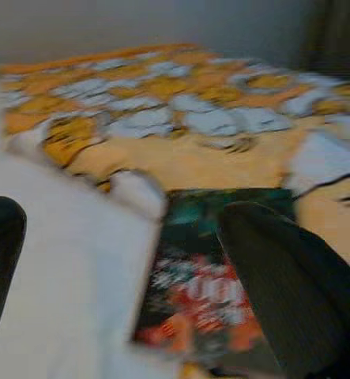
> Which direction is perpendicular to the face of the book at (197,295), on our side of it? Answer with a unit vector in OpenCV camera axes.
[-0.15, -0.75, -0.65]
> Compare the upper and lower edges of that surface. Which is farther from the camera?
the upper edge
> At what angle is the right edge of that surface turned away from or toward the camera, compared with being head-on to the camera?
toward the camera by 5°
